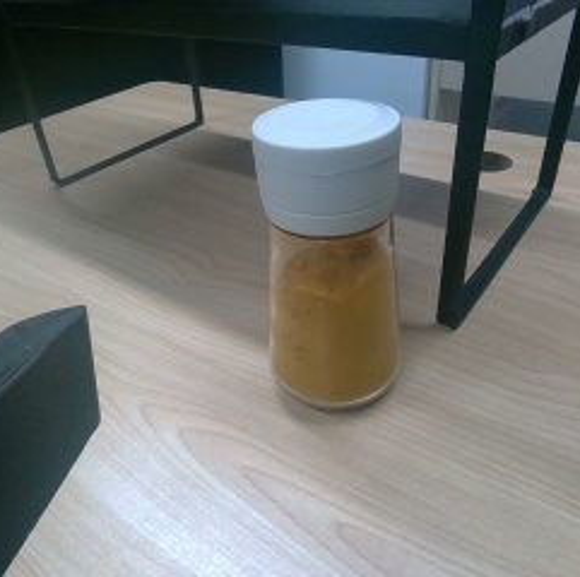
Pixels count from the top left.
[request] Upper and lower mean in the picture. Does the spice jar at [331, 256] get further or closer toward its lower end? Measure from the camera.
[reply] further
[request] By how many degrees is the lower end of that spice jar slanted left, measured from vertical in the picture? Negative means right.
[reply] -2
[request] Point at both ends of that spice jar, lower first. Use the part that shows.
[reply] [337, 410] and [324, 98]
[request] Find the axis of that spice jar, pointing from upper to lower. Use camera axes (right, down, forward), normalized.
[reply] x=0.08, y=0.81, z=0.58
